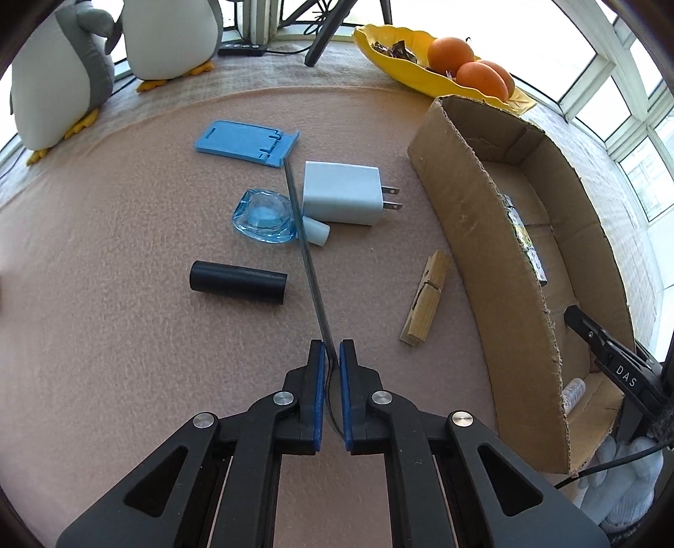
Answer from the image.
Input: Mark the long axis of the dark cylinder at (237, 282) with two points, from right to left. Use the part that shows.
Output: (285, 290) and (189, 274)
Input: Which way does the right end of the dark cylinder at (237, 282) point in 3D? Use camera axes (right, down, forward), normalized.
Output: [0.98, 0.15, 0.15]
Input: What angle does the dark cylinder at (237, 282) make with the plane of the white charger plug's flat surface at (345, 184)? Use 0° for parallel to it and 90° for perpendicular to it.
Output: 3°
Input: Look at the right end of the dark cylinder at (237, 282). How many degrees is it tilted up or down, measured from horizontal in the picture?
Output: 9° down
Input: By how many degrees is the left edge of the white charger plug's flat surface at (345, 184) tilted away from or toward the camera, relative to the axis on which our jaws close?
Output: 7° toward the camera
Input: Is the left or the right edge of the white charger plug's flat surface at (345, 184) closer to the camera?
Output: The left edge
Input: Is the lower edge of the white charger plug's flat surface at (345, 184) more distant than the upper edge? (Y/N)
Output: N
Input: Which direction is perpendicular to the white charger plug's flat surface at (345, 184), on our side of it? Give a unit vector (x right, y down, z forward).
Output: [0.15, -0.32, -0.93]
